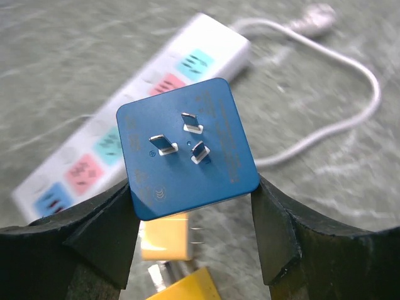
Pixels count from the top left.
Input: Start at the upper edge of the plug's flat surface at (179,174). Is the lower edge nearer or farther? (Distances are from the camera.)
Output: Nearer.
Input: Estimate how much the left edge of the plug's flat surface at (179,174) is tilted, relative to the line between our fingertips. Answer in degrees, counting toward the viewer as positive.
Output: -4
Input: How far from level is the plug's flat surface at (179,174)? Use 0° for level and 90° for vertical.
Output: 7°.
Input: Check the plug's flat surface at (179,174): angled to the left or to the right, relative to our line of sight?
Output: Left.
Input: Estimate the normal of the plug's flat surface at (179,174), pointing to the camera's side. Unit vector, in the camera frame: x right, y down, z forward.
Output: (-0.11, -0.24, -0.96)
